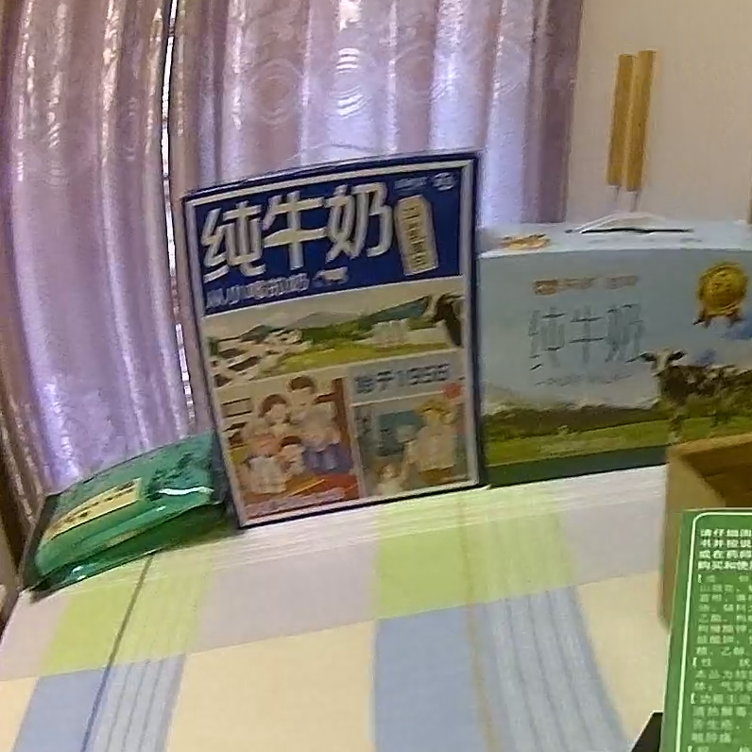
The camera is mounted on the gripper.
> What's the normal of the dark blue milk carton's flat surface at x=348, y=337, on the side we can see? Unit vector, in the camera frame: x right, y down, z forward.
(0.00, 0.36, -0.93)
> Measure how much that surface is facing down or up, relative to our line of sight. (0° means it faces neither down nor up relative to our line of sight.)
down by 18°
